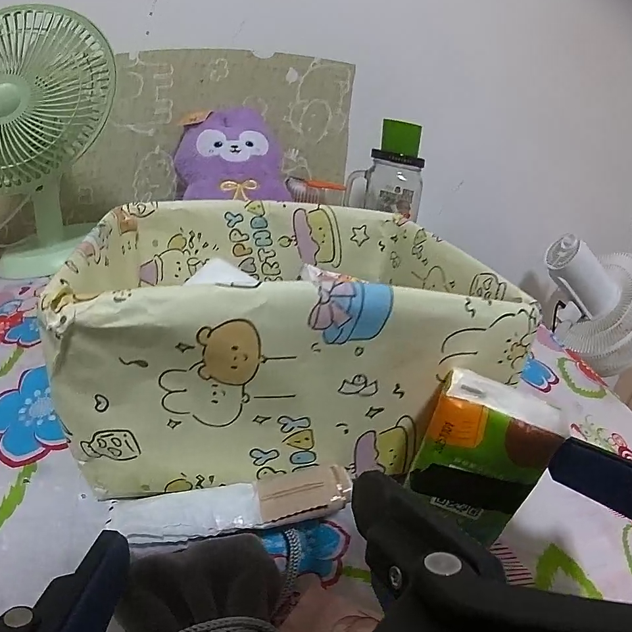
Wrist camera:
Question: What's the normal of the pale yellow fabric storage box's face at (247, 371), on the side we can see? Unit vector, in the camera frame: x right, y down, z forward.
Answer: x=0.28, y=0.48, z=-0.83

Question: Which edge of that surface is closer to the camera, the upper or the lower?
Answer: upper

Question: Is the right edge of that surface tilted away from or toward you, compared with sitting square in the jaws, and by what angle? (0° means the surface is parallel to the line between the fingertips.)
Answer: 8° away

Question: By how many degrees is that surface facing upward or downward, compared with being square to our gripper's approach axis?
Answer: 30° down

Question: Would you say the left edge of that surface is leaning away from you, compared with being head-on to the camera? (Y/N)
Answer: N

